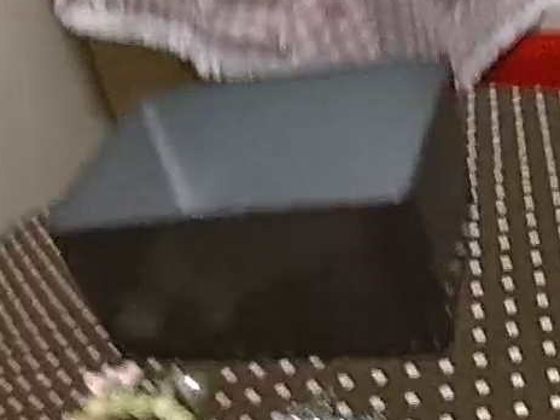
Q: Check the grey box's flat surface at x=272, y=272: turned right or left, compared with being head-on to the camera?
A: left
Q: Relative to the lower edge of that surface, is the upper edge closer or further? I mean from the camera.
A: closer
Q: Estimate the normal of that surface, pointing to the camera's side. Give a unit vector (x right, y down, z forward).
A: [-0.28, 0.61, -0.74]
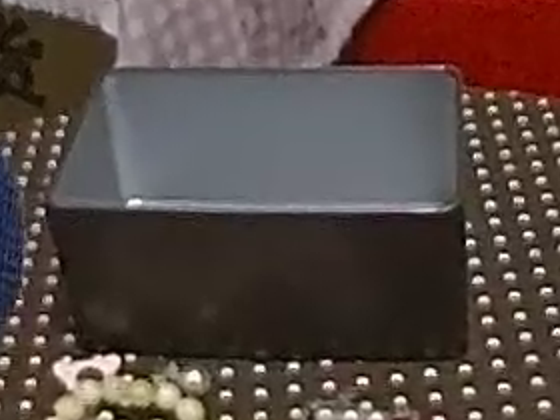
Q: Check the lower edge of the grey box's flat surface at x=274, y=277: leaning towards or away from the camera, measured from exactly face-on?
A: away
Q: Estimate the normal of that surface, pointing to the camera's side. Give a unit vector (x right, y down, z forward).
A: [-0.11, 0.59, -0.80]
